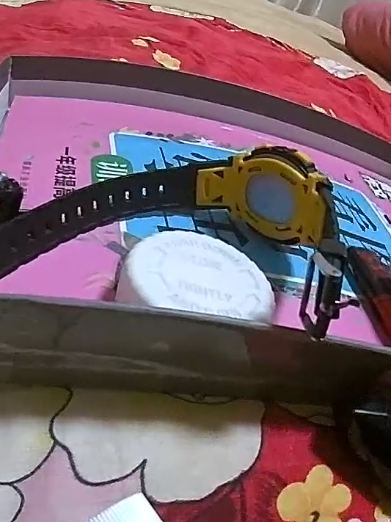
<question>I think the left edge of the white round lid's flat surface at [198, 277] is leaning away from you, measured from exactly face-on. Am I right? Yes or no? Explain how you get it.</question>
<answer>Normal (right, down, forward): [0.30, -0.74, -0.61]
Result: No</answer>
